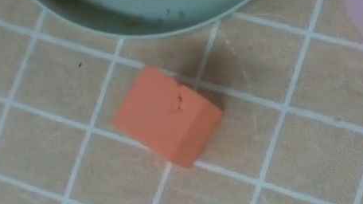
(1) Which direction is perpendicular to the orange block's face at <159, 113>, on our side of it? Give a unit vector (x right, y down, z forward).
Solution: [-0.30, -0.20, -0.93]
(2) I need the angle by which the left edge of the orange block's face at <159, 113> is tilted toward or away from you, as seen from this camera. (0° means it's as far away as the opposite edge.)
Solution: away by 19°
